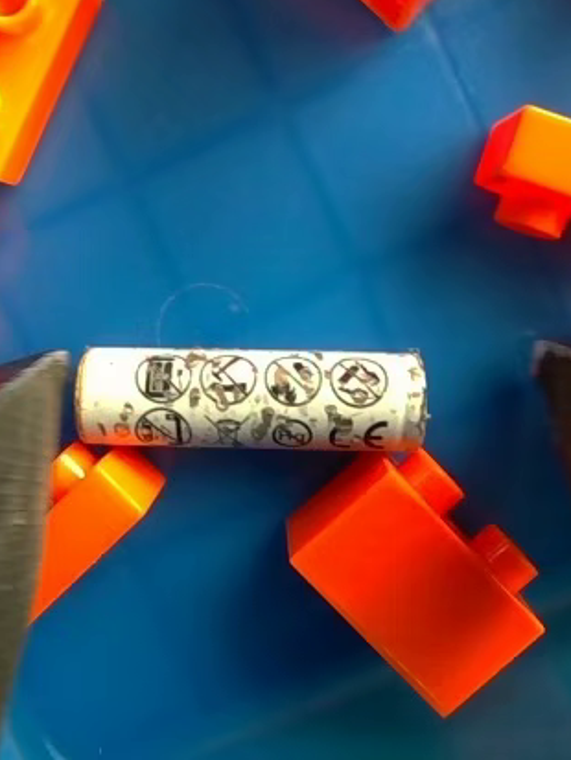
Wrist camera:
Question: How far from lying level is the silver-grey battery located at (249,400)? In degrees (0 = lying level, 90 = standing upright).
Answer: 1°

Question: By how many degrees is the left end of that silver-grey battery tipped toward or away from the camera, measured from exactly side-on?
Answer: away from the camera by 3°

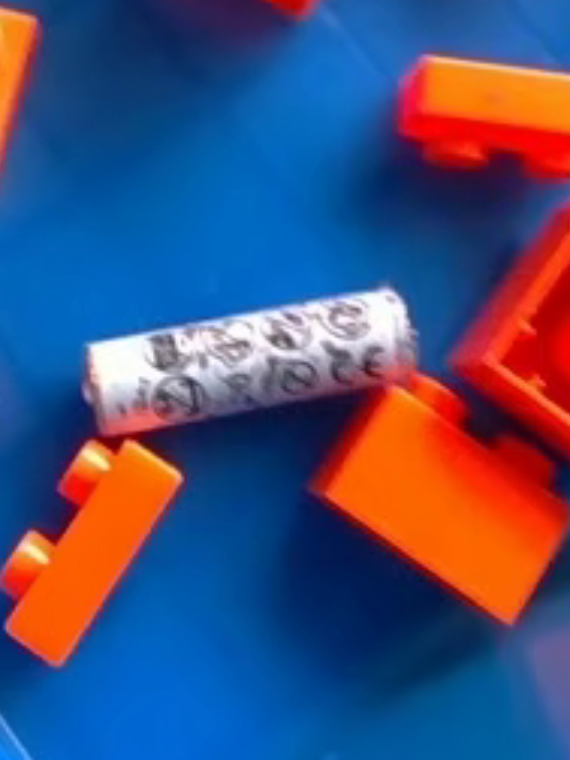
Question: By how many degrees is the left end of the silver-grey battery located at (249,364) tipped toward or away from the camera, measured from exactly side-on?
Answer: toward the camera by 6°

